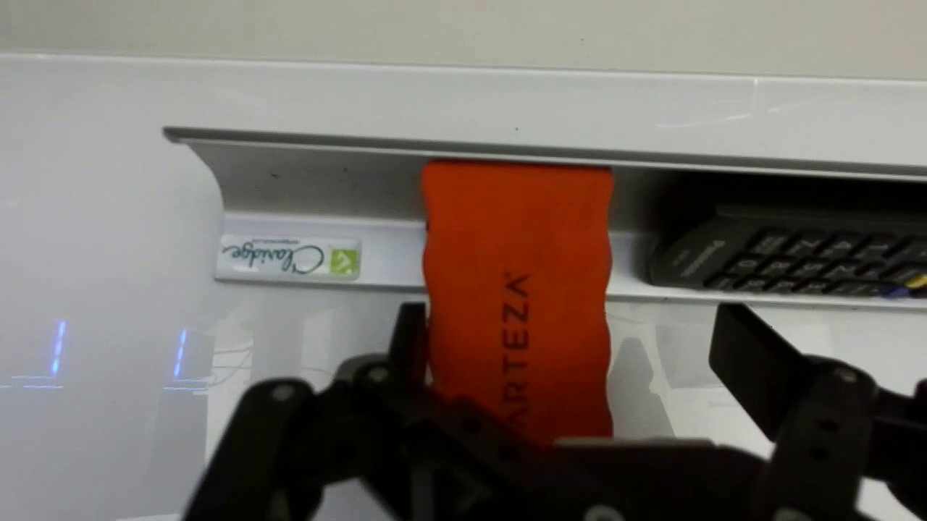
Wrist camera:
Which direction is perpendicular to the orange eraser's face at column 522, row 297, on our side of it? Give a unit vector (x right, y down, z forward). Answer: x=0.04, y=-0.01, z=-1.00
